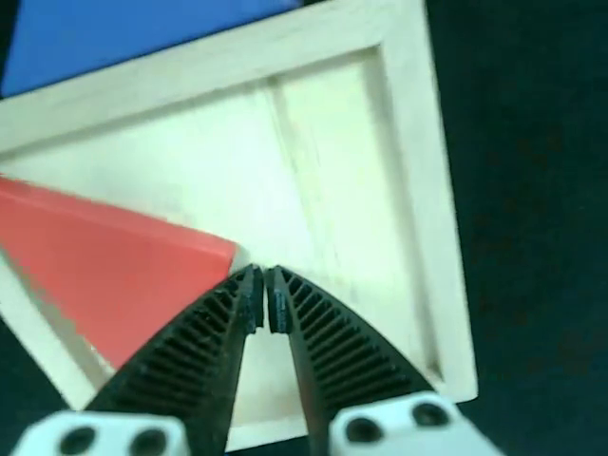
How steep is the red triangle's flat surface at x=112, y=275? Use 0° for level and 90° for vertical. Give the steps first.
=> Normal (right, down, forward): x=0.06, y=0.48, z=-0.87
Up: x=0.06, y=0.44, z=-0.90
Result: 3 degrees.
